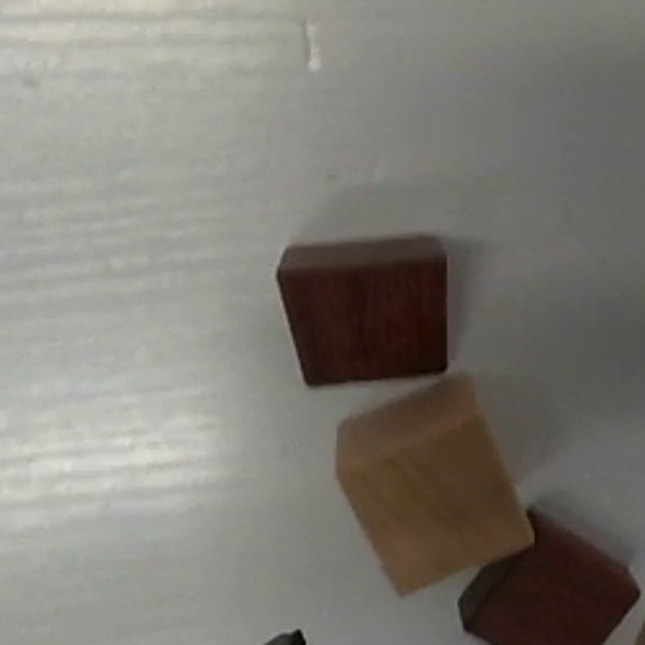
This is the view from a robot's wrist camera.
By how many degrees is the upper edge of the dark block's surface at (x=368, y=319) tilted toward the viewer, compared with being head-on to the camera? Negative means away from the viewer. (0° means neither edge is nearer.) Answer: 54
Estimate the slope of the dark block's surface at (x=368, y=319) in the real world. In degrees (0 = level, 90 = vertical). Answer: 43°
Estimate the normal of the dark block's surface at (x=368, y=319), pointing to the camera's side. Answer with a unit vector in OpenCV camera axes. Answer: (0.08, 0.81, -0.58)
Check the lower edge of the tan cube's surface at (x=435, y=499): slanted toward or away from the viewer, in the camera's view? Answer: away
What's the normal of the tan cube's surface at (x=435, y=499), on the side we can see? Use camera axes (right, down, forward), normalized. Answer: (-0.02, 0.20, -0.98)
